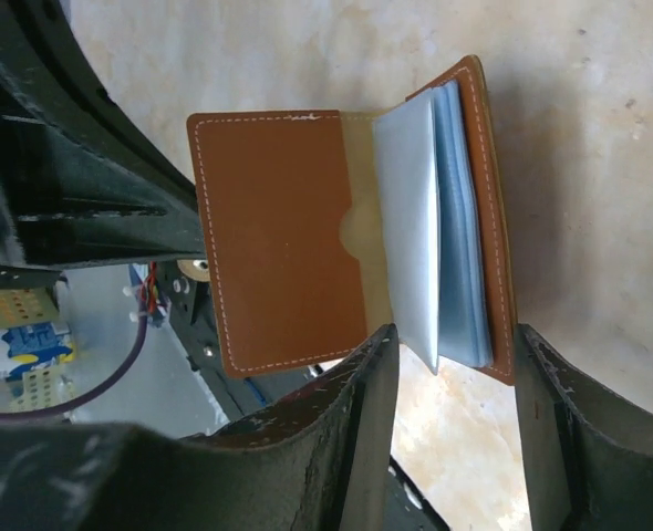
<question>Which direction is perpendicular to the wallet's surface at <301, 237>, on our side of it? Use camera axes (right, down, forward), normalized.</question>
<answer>[-0.03, 0.06, -1.00]</answer>
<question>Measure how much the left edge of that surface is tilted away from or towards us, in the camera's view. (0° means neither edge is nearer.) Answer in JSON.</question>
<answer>{"direction": "away", "degrees": 4}</answer>
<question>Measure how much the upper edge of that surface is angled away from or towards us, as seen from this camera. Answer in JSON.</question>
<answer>{"direction": "none", "degrees": 0}</answer>
